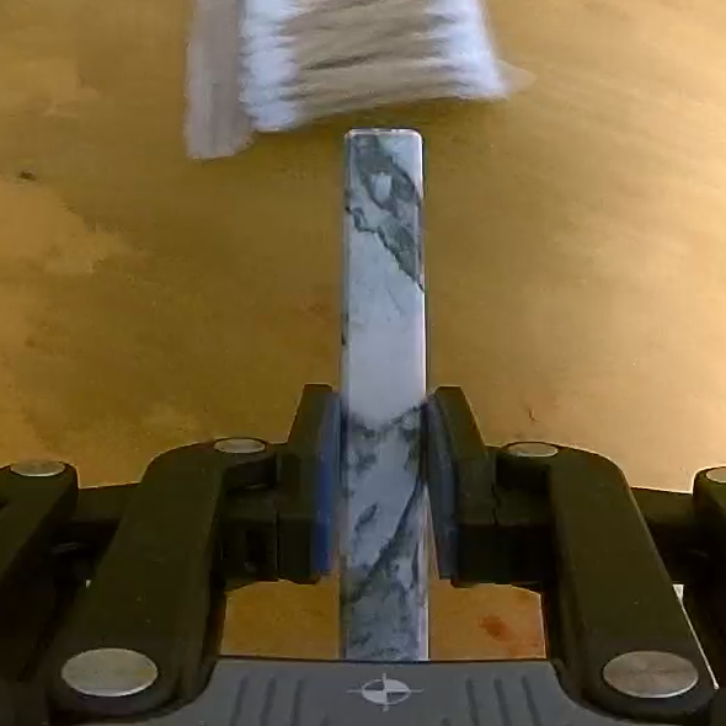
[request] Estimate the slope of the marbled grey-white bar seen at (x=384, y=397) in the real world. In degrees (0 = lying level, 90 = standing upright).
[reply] 1 deg
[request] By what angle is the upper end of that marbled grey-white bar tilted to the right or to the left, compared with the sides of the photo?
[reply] 0 deg
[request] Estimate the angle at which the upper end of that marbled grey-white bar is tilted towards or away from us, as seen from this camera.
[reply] Away from us by 16 deg
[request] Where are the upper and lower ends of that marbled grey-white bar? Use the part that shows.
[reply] (x=383, y=130) and (x=384, y=661)
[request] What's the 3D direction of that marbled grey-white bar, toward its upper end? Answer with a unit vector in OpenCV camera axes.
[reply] x=0.01, y=-0.96, z=0.28
